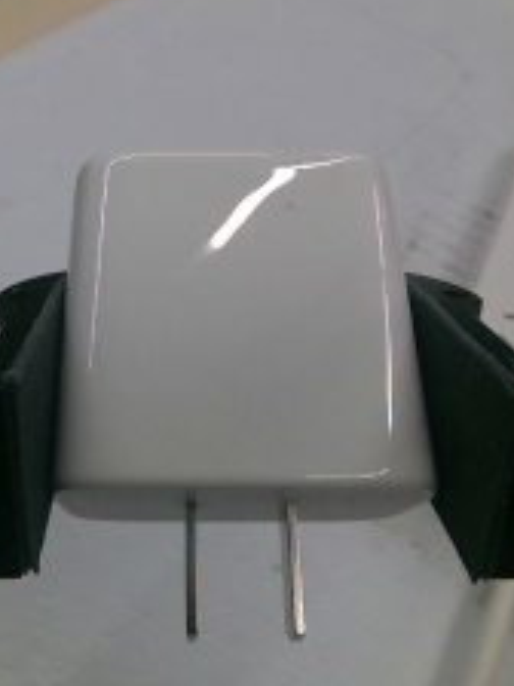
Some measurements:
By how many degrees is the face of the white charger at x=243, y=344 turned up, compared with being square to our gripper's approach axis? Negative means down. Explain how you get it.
Normal (right, down, forward): [0.10, -0.38, -0.92]
Fingers: [-0.12, -0.35, 0.93]
Result: 43

